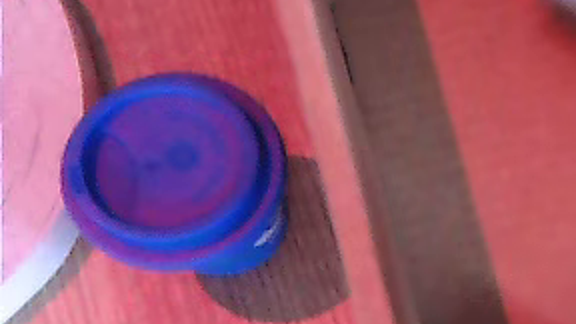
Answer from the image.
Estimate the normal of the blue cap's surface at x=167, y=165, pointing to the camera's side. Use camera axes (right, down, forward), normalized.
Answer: x=-0.16, y=-0.28, z=-0.95
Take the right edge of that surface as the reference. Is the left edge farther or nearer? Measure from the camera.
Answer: Farther.
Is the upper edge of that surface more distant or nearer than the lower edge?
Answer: More distant.
